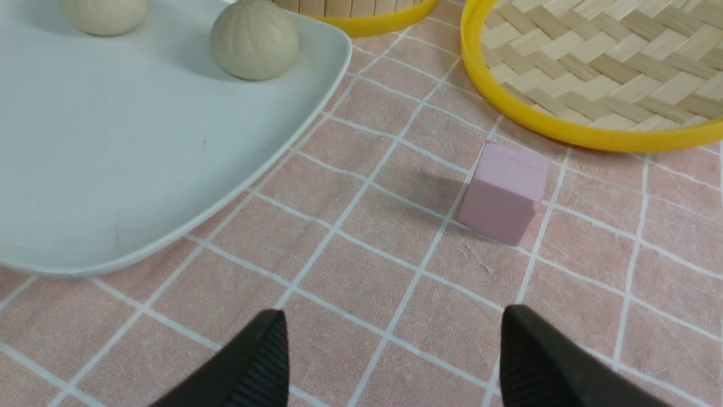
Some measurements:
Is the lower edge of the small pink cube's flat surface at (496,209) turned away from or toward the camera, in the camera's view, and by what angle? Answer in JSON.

{"direction": "away", "degrees": 41}

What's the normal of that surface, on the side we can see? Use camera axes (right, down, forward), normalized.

(-0.41, 0.63, -0.66)

